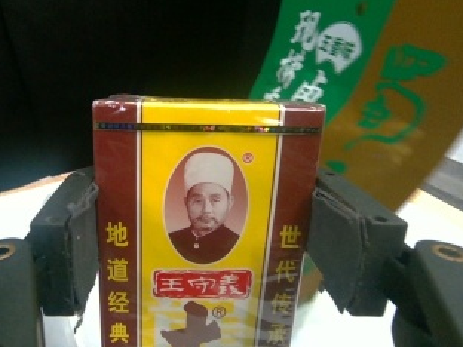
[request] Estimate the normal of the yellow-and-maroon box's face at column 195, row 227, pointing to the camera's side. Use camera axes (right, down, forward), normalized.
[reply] (0.18, 0.24, -0.95)
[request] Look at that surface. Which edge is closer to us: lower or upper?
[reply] Upper
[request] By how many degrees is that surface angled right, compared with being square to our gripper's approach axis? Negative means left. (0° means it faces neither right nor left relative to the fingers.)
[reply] 0
